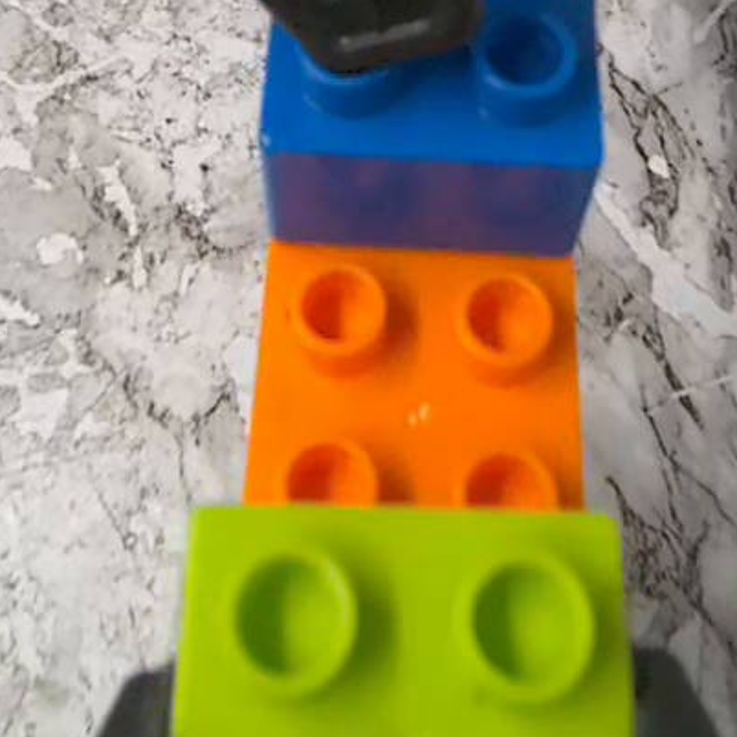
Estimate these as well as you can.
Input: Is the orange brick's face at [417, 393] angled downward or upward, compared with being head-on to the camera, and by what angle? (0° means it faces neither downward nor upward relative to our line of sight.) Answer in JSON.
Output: {"direction": "up", "degrees": 20}
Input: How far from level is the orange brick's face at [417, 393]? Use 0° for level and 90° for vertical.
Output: 4 deg
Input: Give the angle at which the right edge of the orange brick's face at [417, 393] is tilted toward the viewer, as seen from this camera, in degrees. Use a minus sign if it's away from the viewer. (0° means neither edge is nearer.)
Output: 1
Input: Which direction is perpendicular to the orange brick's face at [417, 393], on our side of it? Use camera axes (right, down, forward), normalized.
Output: x=-0.06, y=-0.35, z=-0.93
